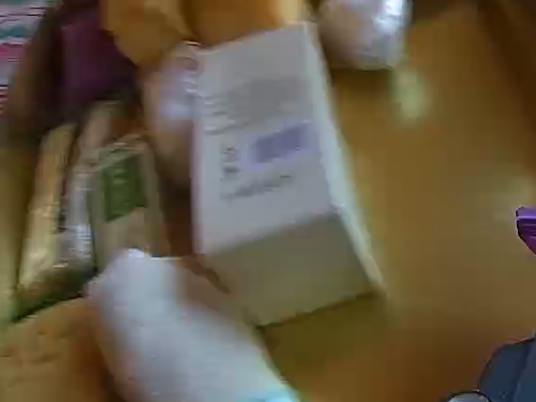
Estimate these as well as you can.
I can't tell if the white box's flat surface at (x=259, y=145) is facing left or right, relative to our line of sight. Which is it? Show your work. Normal (right, down, forward): (-0.35, -0.56, -0.75)
Result: Left.
